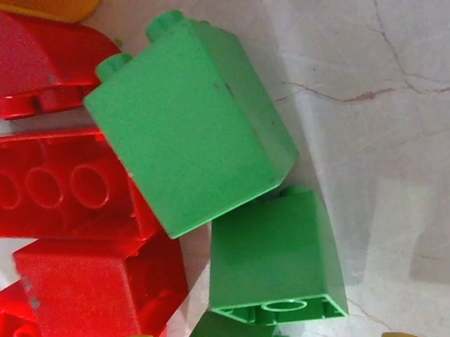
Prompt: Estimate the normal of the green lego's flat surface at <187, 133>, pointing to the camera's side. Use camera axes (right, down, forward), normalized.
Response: x=-0.31, y=0.23, z=-0.92

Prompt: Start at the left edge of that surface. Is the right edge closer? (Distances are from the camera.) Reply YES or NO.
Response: YES

